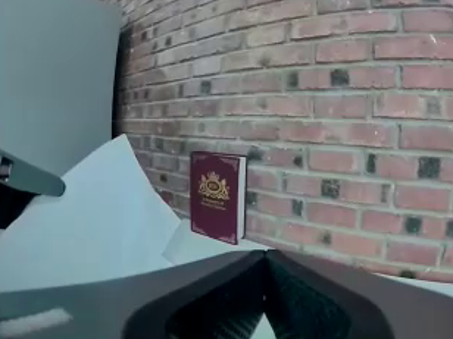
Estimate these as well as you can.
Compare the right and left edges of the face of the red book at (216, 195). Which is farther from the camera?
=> left
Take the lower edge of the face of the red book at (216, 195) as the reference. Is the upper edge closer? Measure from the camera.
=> yes
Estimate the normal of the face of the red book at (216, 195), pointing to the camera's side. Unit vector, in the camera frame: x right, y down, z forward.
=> [-0.58, 0.12, -0.81]
